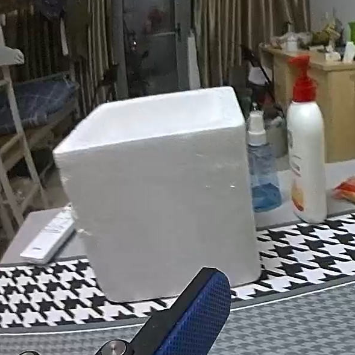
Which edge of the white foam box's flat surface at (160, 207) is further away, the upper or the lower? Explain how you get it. Normal (right, down, forward): x=-0.05, y=0.40, z=-0.92
Result: The lower edge.
